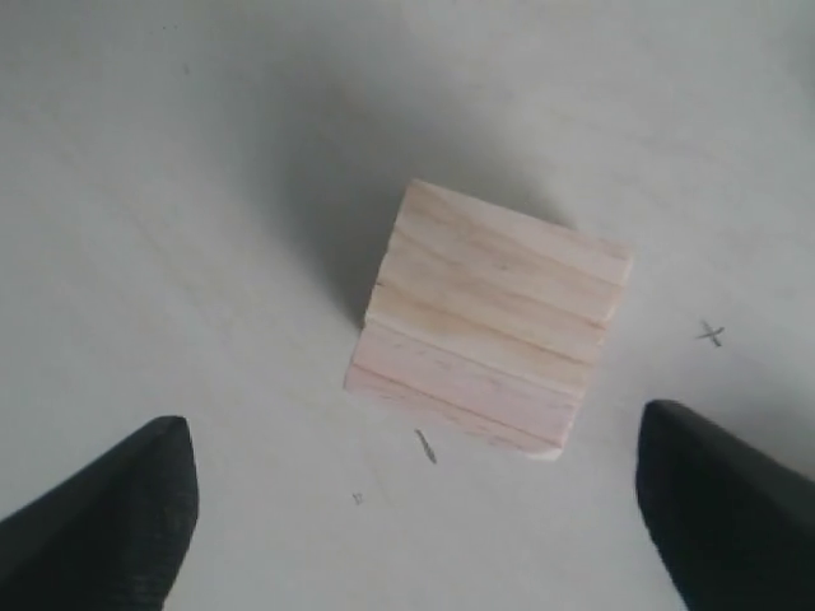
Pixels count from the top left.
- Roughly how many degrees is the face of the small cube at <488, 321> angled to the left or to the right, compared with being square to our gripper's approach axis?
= 9° left.
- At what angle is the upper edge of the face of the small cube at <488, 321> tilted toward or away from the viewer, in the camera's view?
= 6° toward.
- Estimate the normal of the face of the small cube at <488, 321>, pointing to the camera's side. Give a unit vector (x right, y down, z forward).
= x=-0.12, y=0.08, z=-0.99
